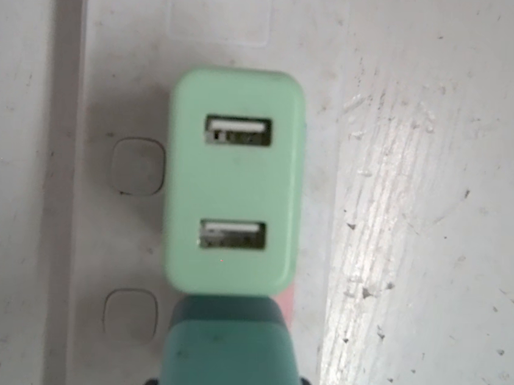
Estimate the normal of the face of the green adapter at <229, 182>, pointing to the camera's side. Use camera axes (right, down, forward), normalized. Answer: x=0.16, y=0.10, z=-0.98
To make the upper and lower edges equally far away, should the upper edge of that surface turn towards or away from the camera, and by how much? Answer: turn it away from the camera by 4°
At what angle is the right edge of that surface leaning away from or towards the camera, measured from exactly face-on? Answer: away by 5°
